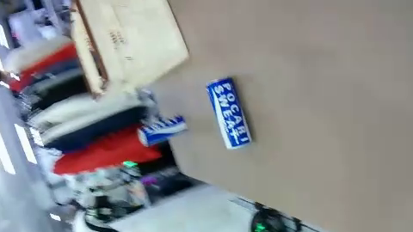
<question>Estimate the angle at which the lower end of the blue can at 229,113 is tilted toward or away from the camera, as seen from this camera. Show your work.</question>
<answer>Ends: lower 239,147; upper 217,80
Axis, upper to lower (right, down, forward): x=0.30, y=0.95, z=-0.04
Result: 1 deg toward.</answer>
